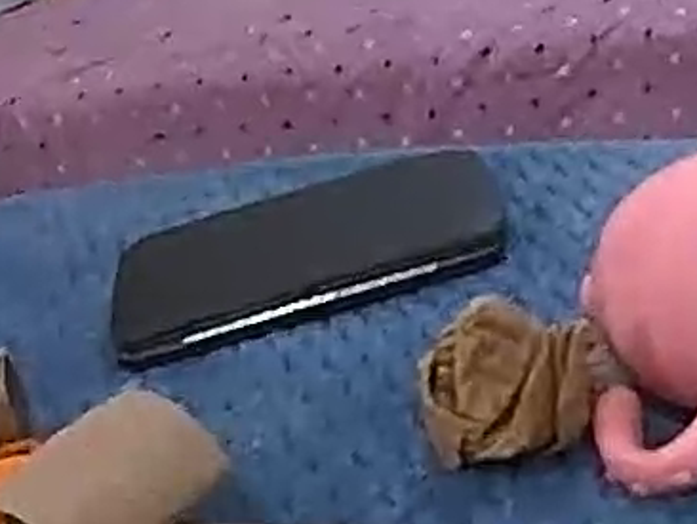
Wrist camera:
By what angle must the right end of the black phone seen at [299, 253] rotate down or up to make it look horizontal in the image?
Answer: turn it 19 degrees down
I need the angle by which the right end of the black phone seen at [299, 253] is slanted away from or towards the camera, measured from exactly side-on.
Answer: 2 degrees away
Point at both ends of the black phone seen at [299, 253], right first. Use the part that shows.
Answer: [497, 188] and [106, 325]
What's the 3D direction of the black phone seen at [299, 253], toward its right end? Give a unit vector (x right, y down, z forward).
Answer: [0.95, -0.30, 0.07]
